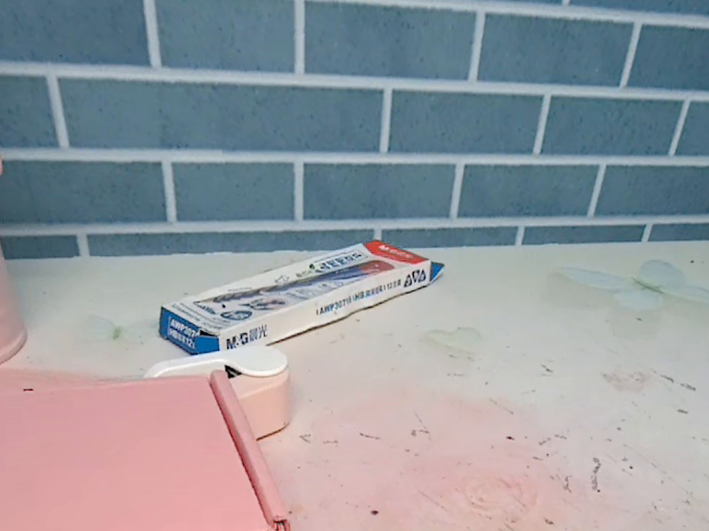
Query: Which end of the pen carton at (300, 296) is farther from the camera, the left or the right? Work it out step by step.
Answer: Ends: right (439, 251); left (162, 340)
Axis, left to right (right, down, forward): x=0.70, y=-0.18, z=0.69
Result: right
